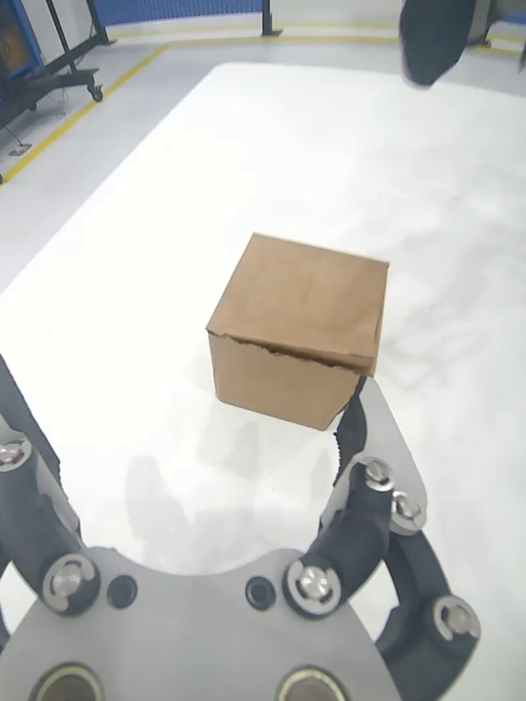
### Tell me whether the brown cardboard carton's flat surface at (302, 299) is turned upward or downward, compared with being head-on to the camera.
upward

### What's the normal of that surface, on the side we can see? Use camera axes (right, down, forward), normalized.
[0.05, -0.56, -0.82]

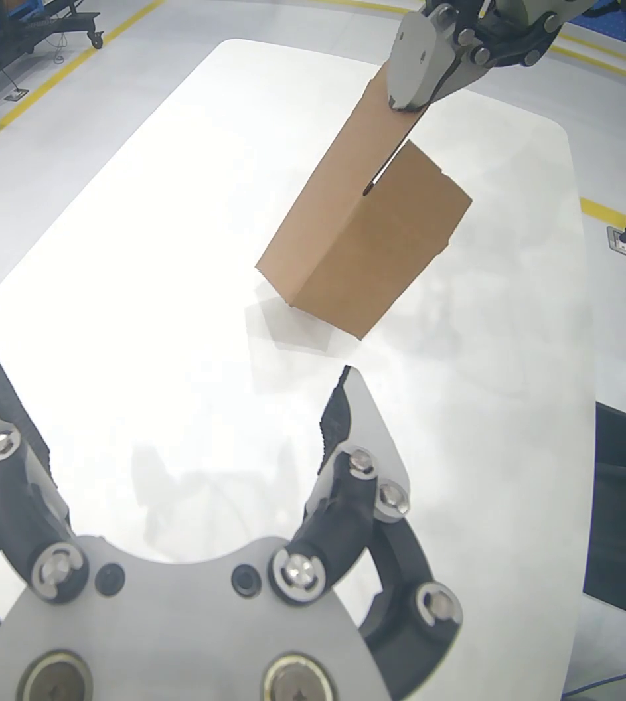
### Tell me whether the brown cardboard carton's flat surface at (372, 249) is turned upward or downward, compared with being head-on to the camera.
downward

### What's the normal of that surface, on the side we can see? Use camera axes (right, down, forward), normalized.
[0.38, 0.55, -0.74]

